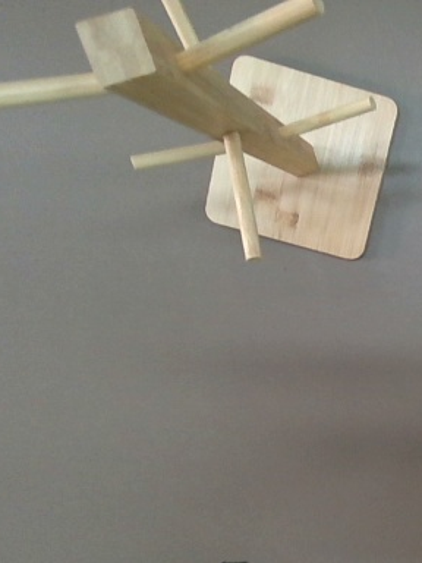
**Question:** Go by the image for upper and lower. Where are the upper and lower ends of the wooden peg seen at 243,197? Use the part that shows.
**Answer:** 231,132 and 254,259

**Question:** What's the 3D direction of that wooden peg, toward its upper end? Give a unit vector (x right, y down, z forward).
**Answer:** [-0.12, -0.93, 0.35]

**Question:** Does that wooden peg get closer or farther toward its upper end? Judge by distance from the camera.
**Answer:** Farther

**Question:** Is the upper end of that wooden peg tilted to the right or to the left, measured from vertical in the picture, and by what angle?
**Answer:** 10 degrees left

